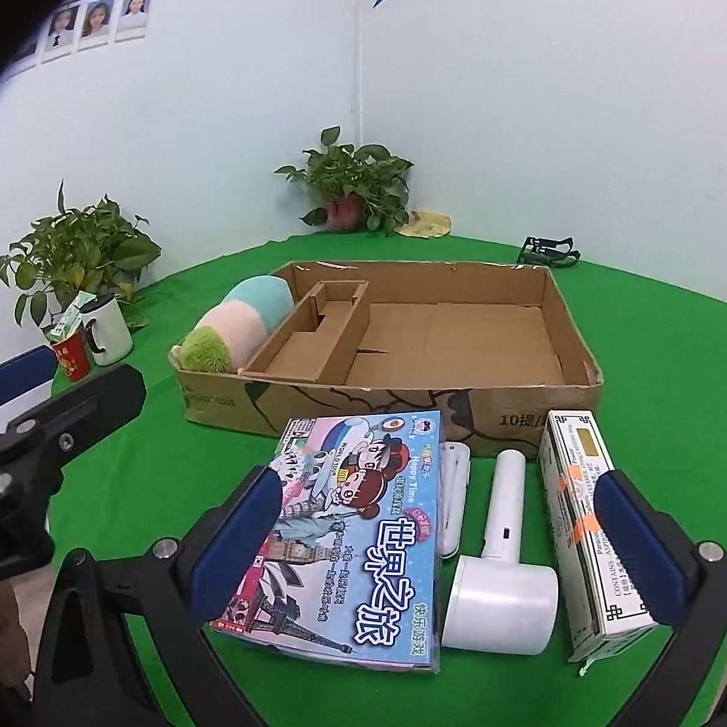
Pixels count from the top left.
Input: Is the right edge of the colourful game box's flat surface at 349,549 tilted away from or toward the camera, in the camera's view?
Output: Toward the camera.
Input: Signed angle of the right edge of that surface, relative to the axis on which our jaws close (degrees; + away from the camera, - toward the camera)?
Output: -7
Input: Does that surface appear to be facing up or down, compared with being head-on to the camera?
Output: Up.
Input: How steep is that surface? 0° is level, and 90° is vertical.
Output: 8°.
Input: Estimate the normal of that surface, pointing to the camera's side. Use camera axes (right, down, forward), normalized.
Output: [-0.23, -0.82, -0.52]
